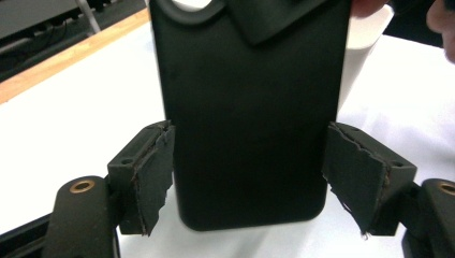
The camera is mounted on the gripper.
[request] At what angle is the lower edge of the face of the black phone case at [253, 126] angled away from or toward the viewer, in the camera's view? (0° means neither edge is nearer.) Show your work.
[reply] Normal (right, down, forward): (0.08, 0.39, -0.92)
Result: Away from the viewer by 23°
